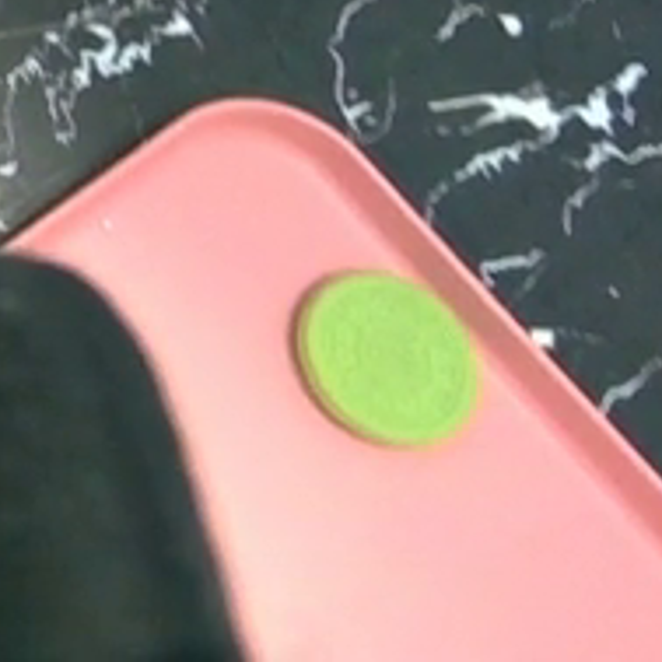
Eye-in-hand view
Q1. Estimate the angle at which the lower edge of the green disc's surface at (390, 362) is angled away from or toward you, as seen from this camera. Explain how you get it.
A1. Normal (right, down, forward): x=0.49, y=-0.13, z=-0.86
Result: 8 deg toward.

